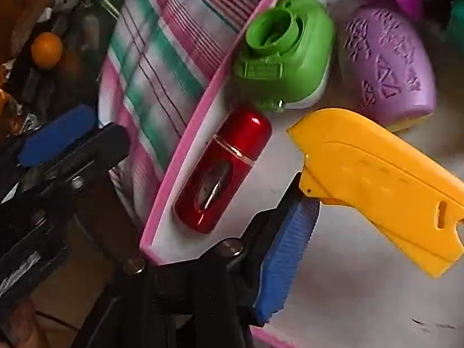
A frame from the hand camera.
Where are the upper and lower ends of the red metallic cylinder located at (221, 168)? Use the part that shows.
(255, 109) and (191, 229)
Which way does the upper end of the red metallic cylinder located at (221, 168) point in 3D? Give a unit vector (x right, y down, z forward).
(0.49, -0.87, -0.09)
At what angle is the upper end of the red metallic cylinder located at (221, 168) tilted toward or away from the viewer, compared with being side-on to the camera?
Toward by 6 degrees
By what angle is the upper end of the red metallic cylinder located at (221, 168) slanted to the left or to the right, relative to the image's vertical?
Right by 28 degrees
